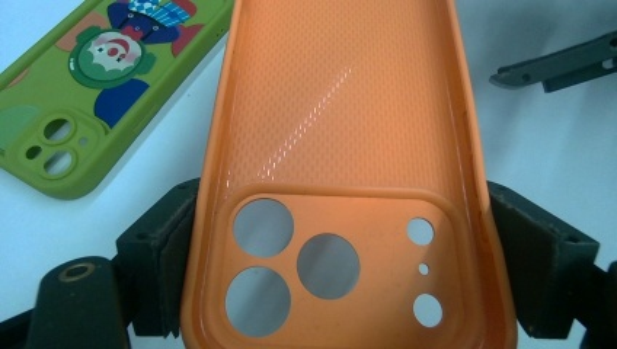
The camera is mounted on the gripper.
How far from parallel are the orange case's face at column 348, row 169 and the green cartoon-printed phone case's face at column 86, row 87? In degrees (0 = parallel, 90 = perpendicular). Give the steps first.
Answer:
Normal (right, down, forward): (0.01, -0.36, -0.93)
Other normal: (0.04, -0.36, -0.93)
Result: 2 deg
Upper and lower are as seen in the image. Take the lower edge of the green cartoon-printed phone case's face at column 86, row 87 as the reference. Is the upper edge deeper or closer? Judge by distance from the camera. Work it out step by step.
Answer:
Normal (right, down, forward): (0.04, -0.36, -0.93)
Result: Deeper
